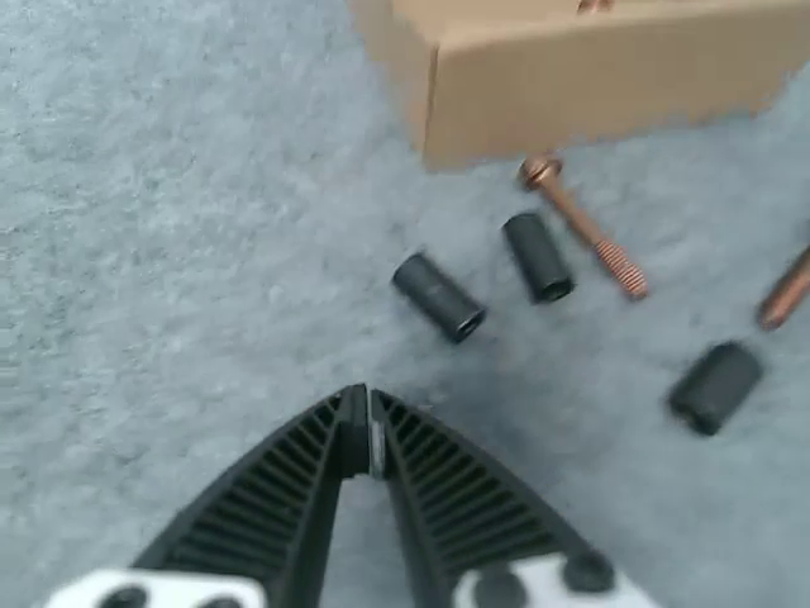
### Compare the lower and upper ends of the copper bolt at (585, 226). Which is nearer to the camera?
Lower.

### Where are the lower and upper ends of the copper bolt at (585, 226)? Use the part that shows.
(645, 295) and (527, 159)

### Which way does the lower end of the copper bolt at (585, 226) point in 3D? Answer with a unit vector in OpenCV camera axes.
(0.53, 0.78, -0.33)

